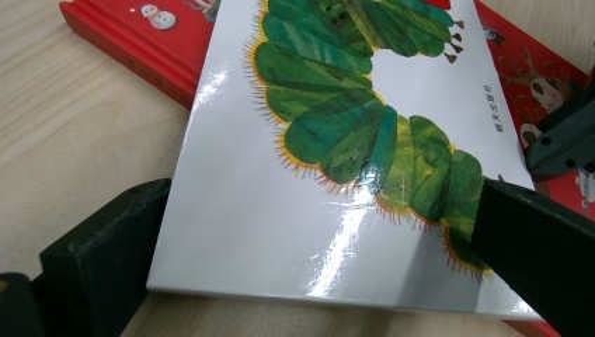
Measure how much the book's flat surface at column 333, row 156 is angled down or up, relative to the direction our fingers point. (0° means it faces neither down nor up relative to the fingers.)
42 deg up.
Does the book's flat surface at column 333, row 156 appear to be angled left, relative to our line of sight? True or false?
False.
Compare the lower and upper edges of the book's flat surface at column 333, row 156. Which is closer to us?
The lower edge.
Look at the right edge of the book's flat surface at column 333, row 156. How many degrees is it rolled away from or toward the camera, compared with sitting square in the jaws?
15 deg away from the camera.
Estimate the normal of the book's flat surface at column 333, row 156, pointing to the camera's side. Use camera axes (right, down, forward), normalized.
(0.27, -0.40, -0.88)
